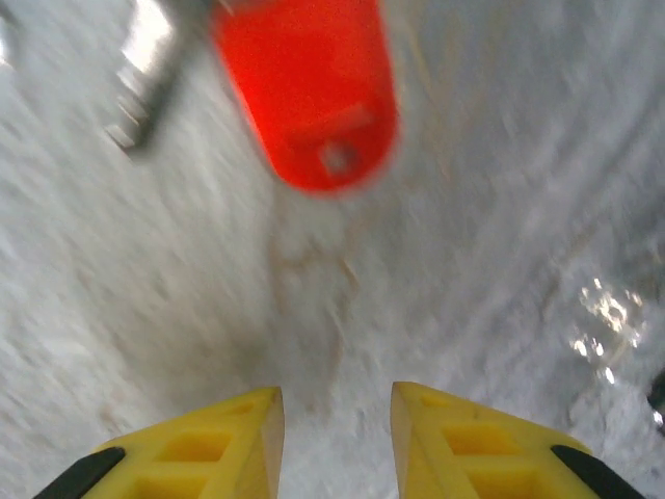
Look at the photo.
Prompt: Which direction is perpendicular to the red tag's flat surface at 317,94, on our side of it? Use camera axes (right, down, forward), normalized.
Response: x=0.35, y=0.56, z=-0.75

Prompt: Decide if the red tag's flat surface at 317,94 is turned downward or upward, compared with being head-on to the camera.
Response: down

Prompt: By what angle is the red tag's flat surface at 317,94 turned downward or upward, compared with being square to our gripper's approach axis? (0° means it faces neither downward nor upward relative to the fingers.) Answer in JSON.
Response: {"direction": "down", "degrees": 12}

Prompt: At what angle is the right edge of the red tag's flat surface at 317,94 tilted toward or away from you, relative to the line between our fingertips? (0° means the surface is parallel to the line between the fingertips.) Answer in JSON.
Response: {"direction": "away", "degrees": 20}

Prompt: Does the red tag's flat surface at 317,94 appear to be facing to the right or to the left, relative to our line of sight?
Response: right

